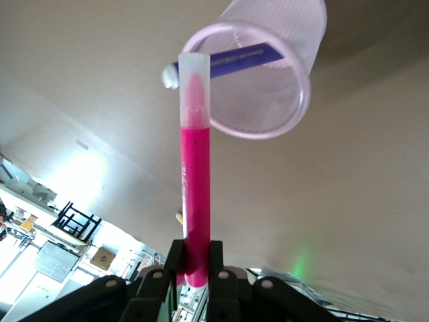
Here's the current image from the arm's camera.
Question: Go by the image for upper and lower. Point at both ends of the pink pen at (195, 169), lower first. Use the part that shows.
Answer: (199, 287) and (192, 53)

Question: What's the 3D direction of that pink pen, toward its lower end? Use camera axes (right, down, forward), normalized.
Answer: (0.01, 0.96, 0.28)

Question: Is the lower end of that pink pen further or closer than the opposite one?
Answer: further

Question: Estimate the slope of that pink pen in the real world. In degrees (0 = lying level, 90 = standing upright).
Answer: 36°

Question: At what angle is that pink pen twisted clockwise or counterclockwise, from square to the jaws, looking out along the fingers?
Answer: 0°

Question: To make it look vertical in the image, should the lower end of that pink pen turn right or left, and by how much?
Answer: turn it 2° left

